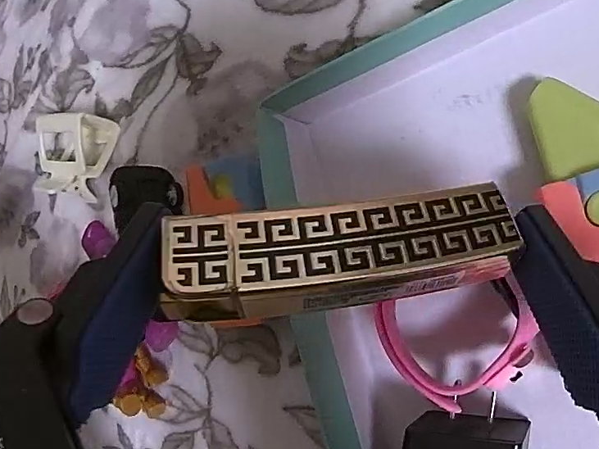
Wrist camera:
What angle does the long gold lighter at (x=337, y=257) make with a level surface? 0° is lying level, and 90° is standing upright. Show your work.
Ends: right (x=519, y=223); left (x=153, y=274)
Axis, left to right (right, down, forward): [0.99, -0.12, 0.06]
Up: [-0.52, -0.04, -0.85]
Result: 34°.

